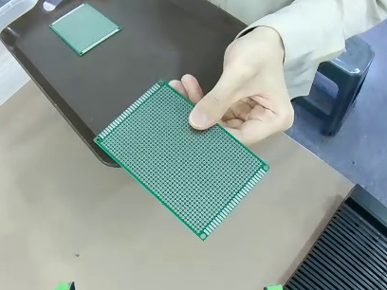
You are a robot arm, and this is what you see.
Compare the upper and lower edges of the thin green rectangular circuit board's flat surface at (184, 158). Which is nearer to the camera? Lower
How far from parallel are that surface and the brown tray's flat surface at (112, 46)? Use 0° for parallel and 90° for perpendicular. 4 deg
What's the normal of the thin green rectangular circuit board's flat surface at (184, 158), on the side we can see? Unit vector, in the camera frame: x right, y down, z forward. x=0.05, y=-0.42, z=-0.91
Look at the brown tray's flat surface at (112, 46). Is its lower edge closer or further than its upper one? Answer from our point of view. Closer
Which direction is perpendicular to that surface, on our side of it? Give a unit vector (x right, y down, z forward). x=0.00, y=-0.46, z=-0.89
